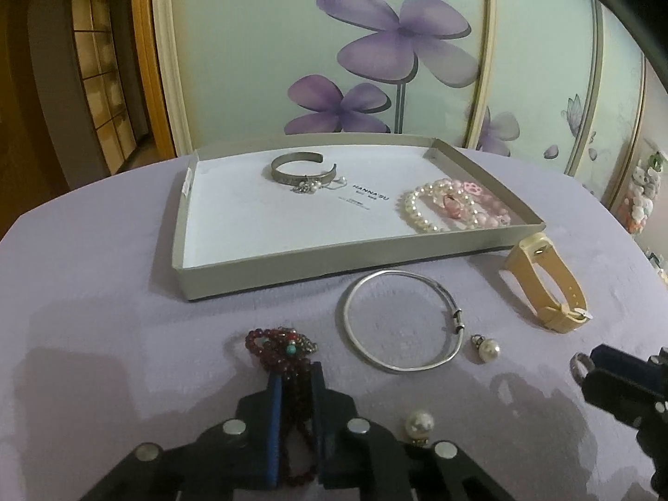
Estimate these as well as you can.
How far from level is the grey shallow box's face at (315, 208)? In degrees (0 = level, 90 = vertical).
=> 1°
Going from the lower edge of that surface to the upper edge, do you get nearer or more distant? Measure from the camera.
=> more distant
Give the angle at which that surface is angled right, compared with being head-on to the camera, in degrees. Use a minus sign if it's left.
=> 3
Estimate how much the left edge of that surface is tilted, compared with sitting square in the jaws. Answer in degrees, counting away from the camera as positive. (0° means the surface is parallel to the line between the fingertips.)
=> 2
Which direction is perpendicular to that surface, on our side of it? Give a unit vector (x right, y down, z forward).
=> [0.08, -0.75, -0.66]
